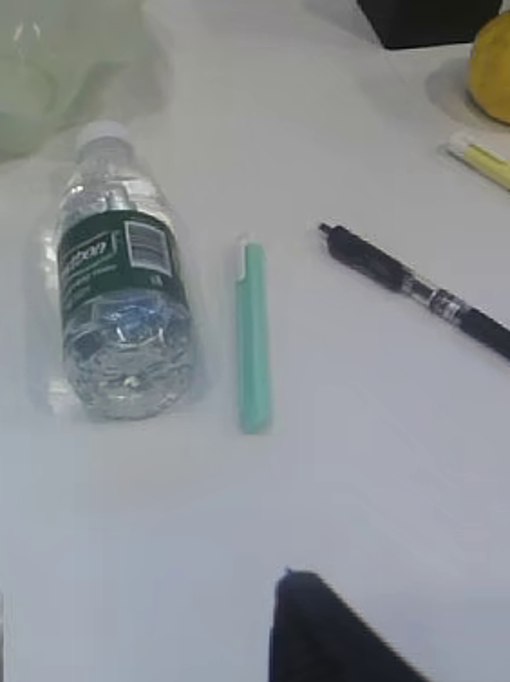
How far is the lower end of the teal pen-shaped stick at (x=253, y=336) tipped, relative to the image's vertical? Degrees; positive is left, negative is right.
-2
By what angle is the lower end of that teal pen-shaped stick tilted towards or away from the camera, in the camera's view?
40 degrees towards.
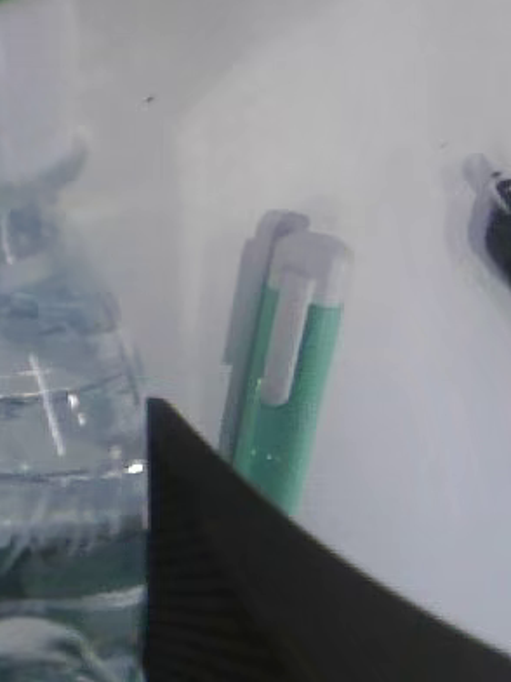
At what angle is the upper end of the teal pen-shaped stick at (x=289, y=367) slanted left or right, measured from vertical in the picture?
11 degrees right.
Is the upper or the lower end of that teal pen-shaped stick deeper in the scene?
Lower.
